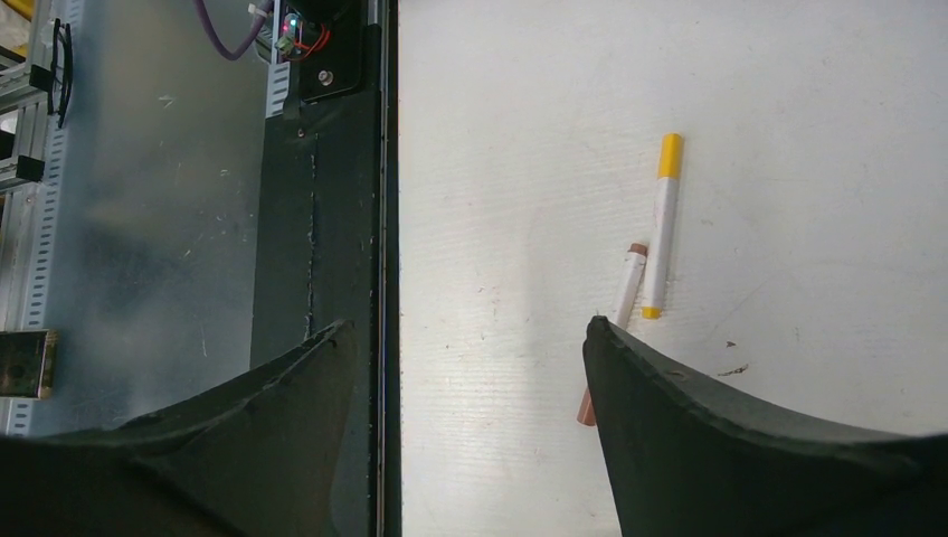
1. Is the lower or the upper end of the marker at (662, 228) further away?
Upper
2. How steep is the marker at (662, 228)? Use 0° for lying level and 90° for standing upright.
1 degree
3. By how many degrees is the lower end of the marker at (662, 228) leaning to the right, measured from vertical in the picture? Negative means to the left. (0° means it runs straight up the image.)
-7
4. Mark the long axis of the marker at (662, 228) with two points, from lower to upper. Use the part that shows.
(650, 319) and (674, 133)
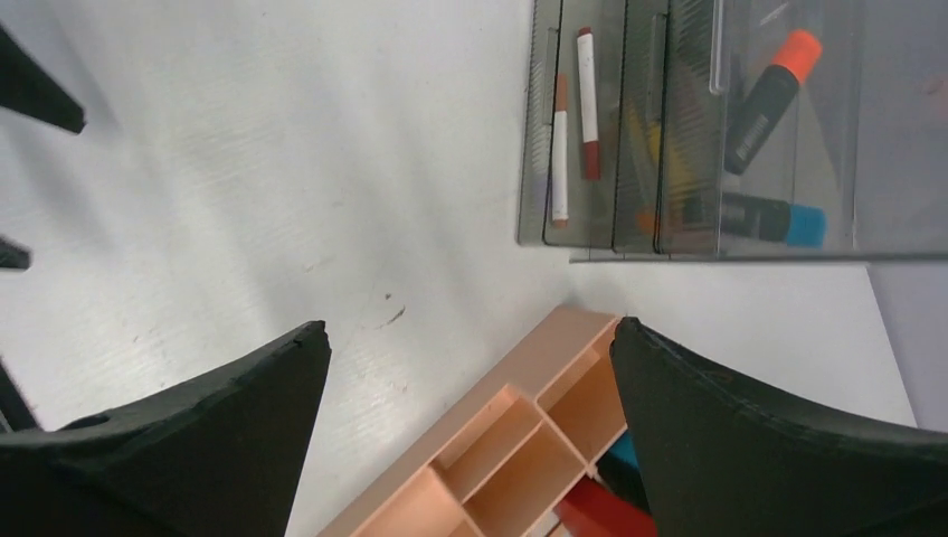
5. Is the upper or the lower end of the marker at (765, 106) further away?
Upper
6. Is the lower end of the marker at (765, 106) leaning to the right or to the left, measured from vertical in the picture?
Left
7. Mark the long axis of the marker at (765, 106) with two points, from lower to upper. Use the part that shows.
(726, 170) and (810, 32)
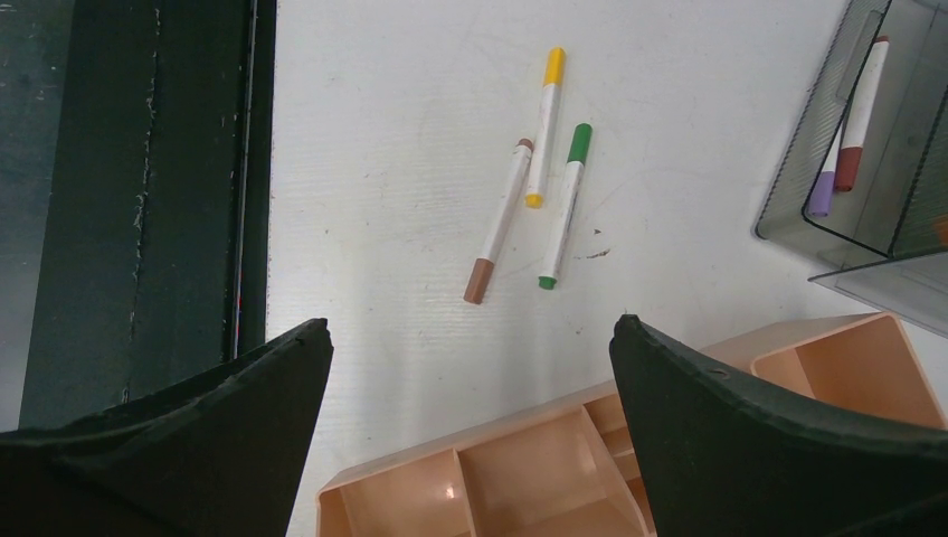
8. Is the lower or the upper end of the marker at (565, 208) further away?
Upper
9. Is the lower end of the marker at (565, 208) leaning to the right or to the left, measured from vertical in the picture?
Left
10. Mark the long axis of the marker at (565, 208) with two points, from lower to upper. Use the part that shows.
(546, 289) and (585, 123)
